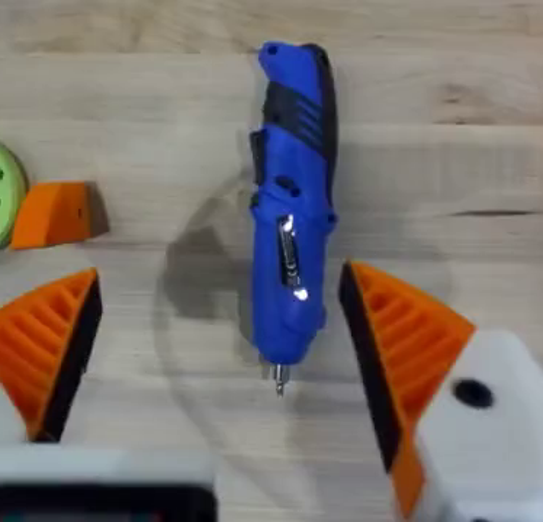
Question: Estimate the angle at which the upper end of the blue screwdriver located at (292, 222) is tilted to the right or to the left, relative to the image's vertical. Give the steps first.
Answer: Ends: upper (302, 42); lower (282, 395)
Result: 3 degrees right

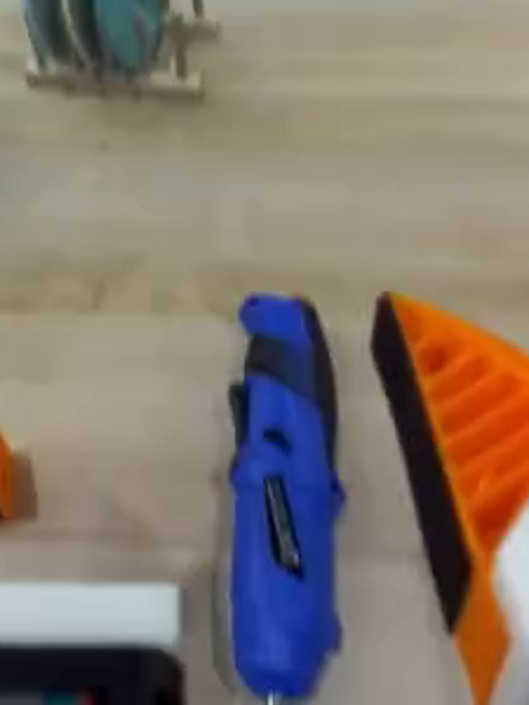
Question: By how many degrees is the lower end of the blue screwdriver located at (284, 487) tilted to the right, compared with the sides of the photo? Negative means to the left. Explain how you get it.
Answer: Ends: lower (280, 702); upper (287, 295)
Result: -1

